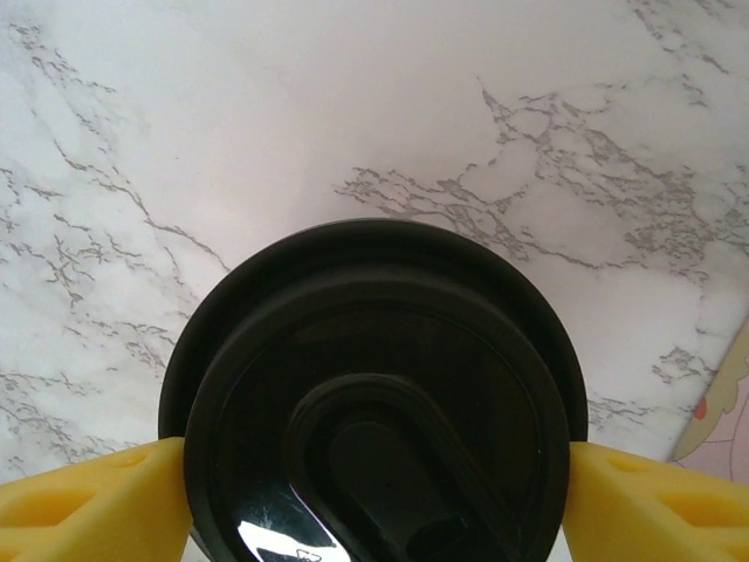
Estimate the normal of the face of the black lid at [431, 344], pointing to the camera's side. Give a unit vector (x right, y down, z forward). (-0.03, 0.06, -1.00)
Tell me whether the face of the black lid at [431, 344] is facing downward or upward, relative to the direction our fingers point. up
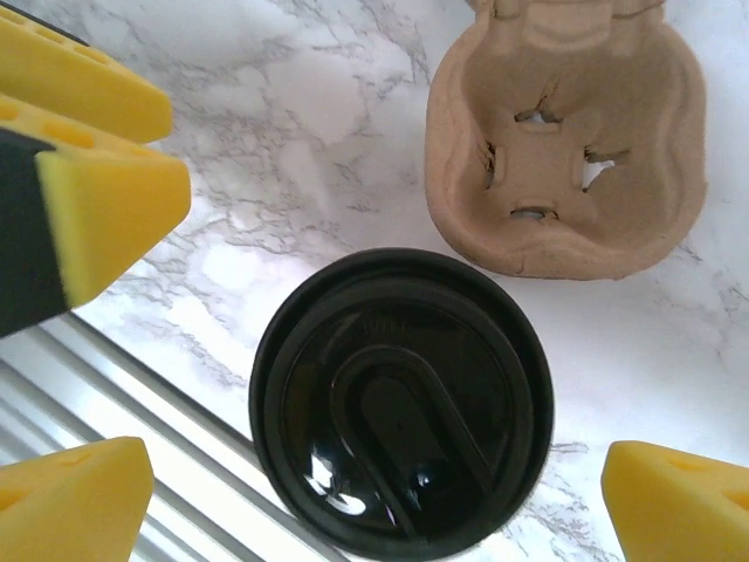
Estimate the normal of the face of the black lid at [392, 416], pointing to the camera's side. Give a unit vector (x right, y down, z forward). (-0.09, -0.05, -1.00)
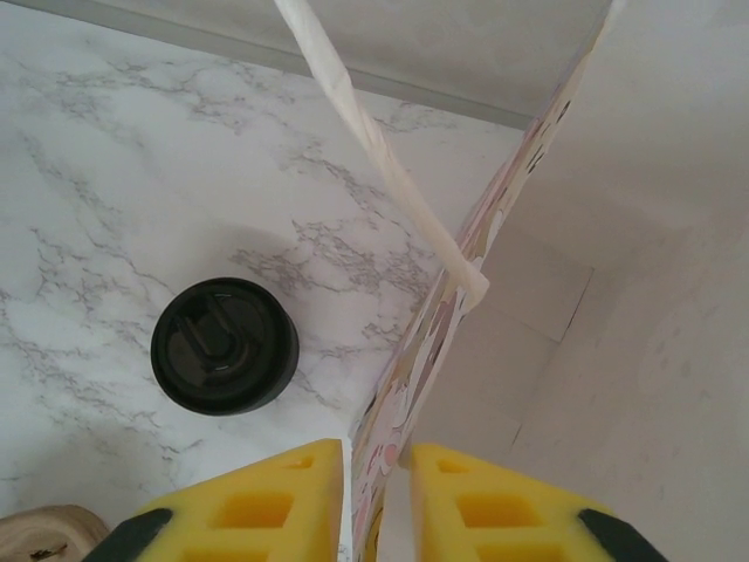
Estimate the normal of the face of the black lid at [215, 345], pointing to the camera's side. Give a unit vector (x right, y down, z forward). (0.06, -0.24, -0.97)
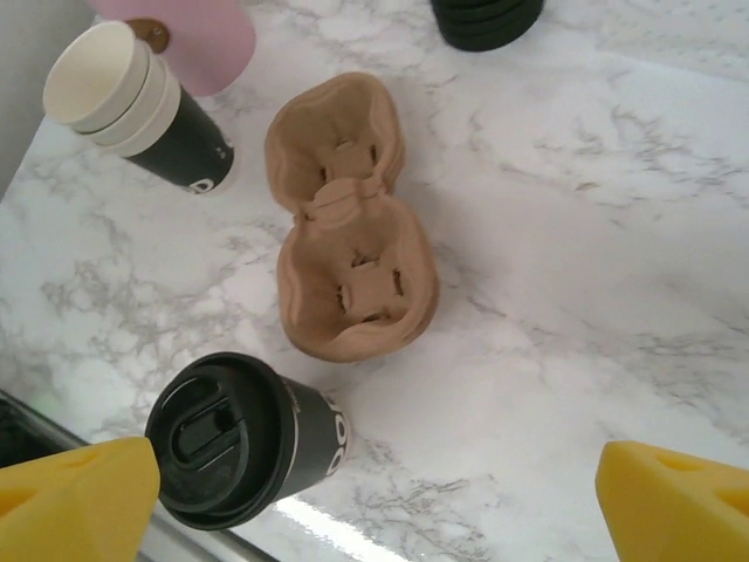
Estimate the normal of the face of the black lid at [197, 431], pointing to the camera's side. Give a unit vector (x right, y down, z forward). (-0.38, -0.30, -0.87)
